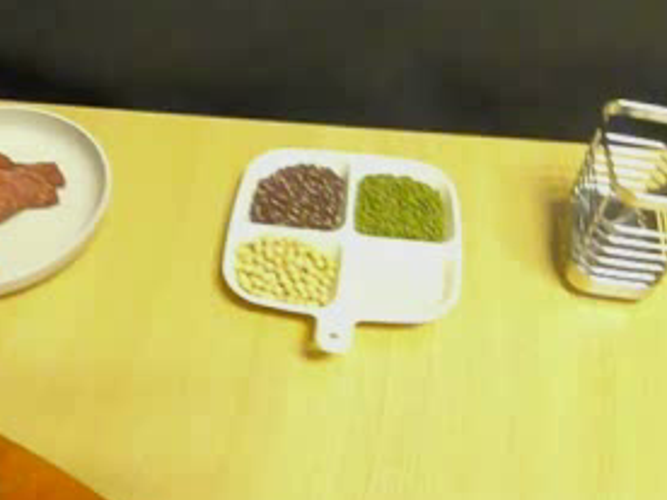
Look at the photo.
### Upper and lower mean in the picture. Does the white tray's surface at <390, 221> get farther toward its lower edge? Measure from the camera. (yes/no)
No.

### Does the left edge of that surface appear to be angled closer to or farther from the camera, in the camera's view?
Closer.

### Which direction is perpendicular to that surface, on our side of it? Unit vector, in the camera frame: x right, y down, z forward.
[0.09, -0.68, -0.73]

